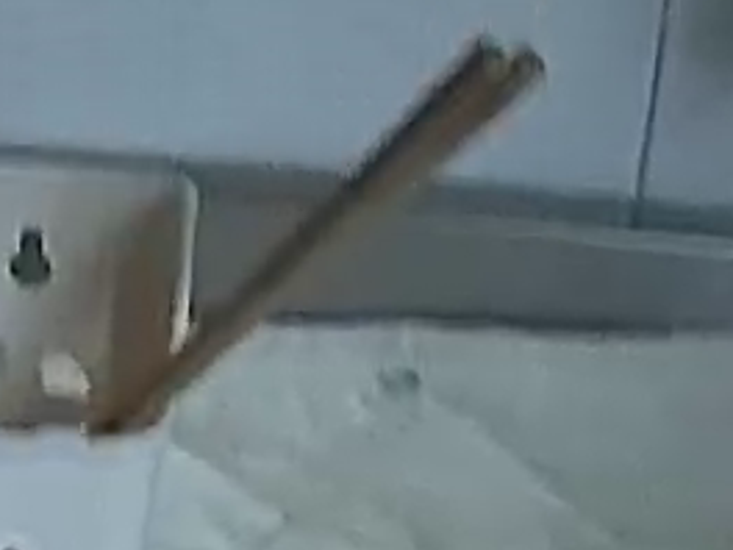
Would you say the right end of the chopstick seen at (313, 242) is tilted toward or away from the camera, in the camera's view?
toward
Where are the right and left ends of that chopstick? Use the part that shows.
(524, 39) and (95, 441)
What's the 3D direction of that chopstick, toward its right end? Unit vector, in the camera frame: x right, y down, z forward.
x=0.62, y=-0.53, z=-0.58
